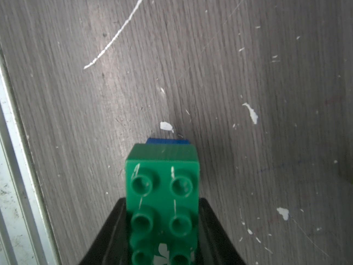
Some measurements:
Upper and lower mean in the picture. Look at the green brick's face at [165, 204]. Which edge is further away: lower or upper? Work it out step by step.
Normal (right, down, forward): [-0.04, 0.17, -0.98]
Result: lower
